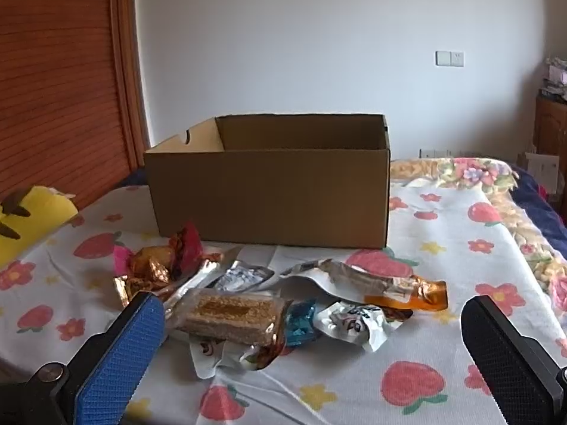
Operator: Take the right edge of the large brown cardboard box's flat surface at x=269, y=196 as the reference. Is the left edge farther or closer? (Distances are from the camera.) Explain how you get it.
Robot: Normal (right, down, forward): x=-0.22, y=0.45, z=-0.86
Result: Farther.
